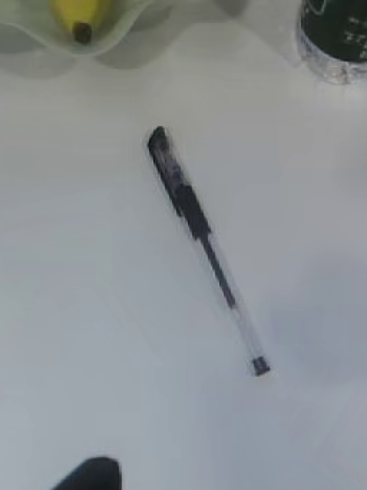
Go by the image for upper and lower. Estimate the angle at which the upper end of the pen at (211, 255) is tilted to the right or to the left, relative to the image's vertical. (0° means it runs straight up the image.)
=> left by 26°
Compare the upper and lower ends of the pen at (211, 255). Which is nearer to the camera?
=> lower
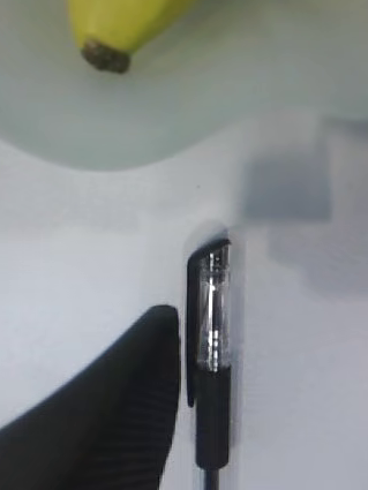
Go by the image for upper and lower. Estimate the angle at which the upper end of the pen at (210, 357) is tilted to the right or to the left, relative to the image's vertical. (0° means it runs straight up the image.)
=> left by 2°
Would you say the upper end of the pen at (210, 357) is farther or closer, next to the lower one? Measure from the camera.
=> closer
